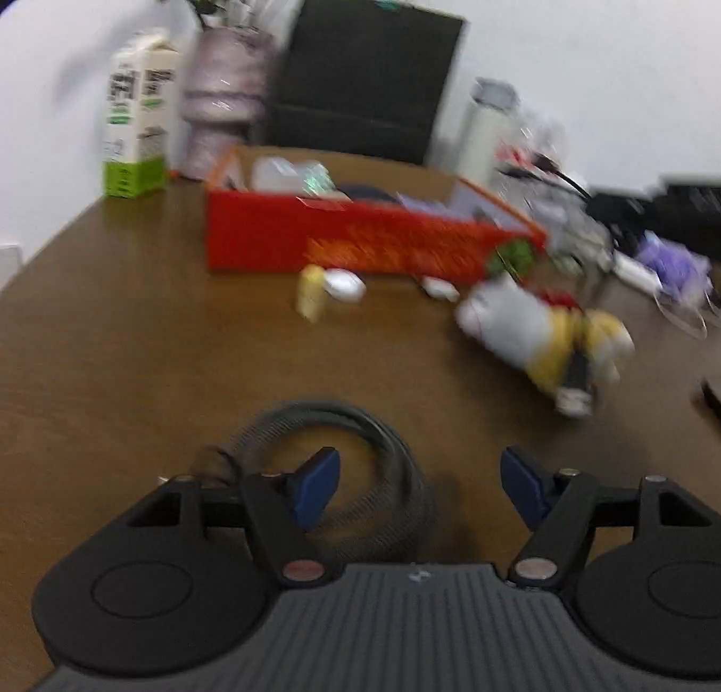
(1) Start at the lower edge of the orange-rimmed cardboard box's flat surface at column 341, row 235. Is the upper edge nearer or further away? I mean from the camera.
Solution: Nearer
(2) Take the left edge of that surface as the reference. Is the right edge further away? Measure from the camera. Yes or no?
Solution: Yes
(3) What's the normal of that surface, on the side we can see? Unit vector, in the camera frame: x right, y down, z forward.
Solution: (0.20, 0.64, -0.74)
